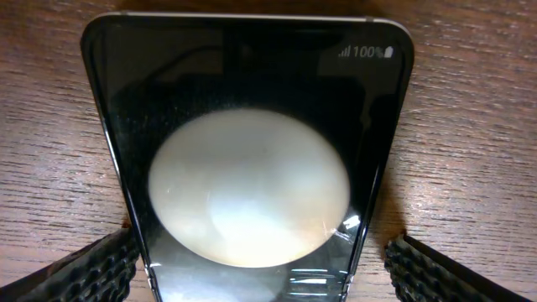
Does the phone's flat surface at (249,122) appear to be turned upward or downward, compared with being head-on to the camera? down
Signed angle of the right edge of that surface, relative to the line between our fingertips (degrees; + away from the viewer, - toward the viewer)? -1
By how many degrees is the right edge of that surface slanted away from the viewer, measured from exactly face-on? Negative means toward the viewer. -5
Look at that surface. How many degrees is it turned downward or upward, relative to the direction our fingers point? up by 4 deg
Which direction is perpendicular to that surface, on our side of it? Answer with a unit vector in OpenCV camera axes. (-0.02, 0.37, -0.93)
